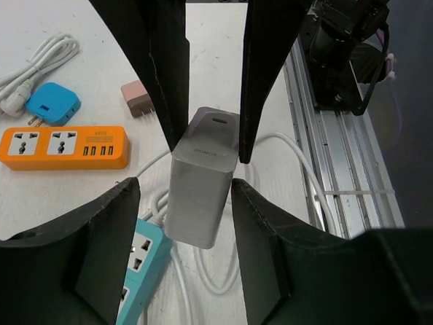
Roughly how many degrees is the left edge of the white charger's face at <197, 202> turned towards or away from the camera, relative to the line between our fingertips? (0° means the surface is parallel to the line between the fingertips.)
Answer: Away from the camera by 14 degrees
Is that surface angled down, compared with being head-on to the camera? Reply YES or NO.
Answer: YES
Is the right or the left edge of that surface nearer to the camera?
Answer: The right edge
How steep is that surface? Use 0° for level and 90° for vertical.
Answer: 61 degrees
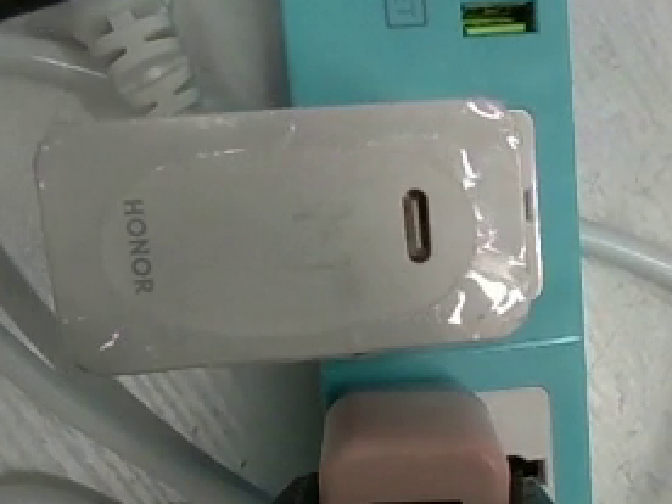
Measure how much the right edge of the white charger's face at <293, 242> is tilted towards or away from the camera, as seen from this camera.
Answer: Away from the camera by 1 degree
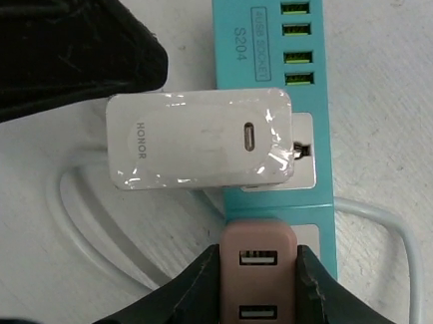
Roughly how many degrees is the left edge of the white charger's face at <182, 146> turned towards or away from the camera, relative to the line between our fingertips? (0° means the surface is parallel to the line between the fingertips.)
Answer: Away from the camera by 2 degrees
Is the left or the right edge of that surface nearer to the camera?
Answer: The right edge
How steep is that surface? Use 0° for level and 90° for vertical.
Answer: 6 degrees
